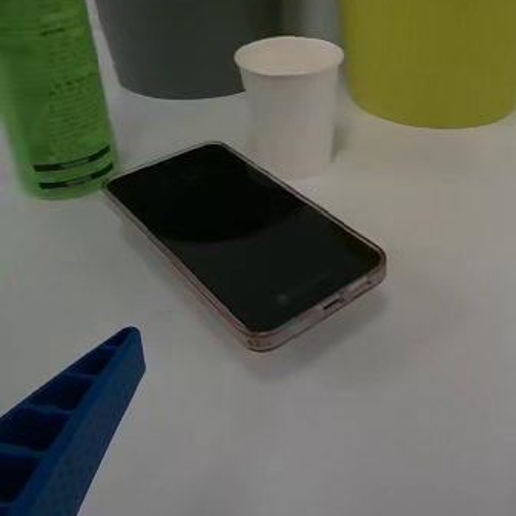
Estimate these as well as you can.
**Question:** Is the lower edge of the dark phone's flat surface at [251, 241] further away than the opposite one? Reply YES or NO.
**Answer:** NO

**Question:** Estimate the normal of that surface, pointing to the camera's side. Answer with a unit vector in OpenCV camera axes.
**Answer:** [-0.09, -0.77, -0.64]

